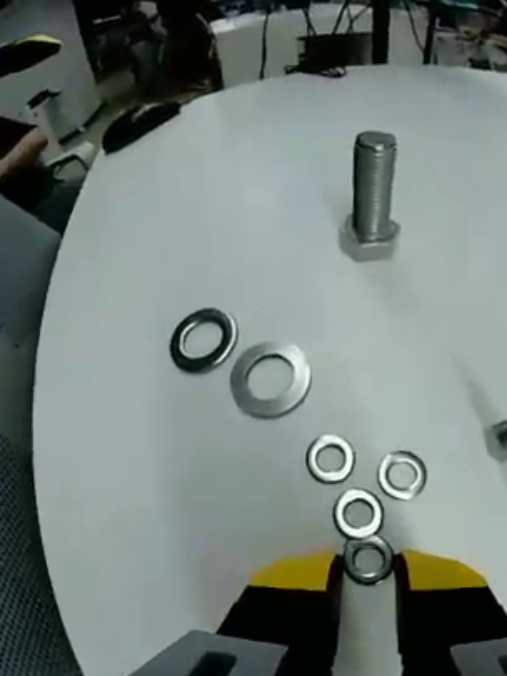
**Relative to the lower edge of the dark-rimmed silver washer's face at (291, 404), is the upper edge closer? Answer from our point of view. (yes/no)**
No

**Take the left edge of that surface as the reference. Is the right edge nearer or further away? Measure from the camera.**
Nearer

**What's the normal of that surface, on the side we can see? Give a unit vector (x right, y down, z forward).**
(-0.27, -0.54, -0.80)

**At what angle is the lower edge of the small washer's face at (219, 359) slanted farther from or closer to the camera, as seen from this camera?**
32 degrees closer

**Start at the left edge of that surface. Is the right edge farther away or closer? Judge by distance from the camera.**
Closer

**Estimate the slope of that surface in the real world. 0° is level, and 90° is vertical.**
1 degree

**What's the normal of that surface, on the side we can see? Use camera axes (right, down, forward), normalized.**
(-0.25, -0.55, -0.79)

